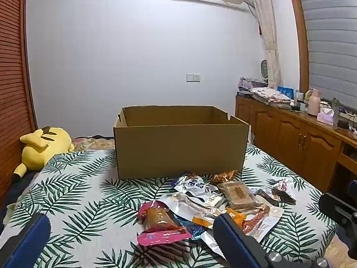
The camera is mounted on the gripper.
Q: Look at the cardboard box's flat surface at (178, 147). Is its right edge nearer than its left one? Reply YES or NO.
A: NO
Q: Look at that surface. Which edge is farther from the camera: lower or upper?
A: Lower
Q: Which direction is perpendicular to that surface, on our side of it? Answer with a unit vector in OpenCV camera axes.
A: (0.21, 0.34, -0.92)
